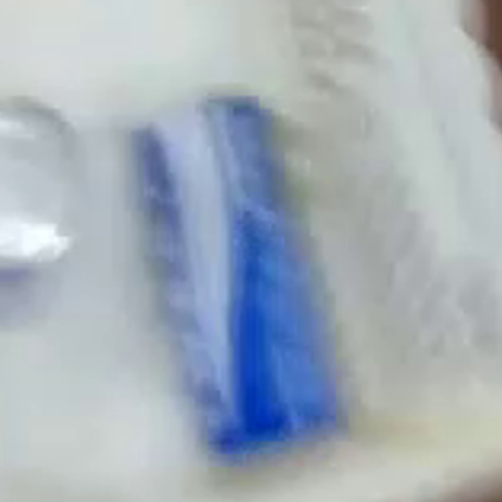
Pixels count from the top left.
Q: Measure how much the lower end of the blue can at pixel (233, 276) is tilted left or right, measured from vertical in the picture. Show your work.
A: Ends: lower (283, 448); upper (190, 102)
Result: Right by 15°.
